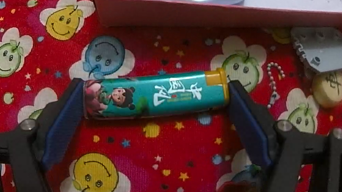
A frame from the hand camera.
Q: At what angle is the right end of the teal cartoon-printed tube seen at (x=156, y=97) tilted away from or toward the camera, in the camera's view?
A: away by 3 degrees
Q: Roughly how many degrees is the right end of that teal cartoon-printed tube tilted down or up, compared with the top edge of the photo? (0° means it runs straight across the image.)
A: up by 5 degrees
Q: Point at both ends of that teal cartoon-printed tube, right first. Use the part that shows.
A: (x=228, y=88) and (x=83, y=100)
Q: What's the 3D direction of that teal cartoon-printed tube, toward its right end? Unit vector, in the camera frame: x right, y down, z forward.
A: x=0.99, y=-0.10, z=0.11
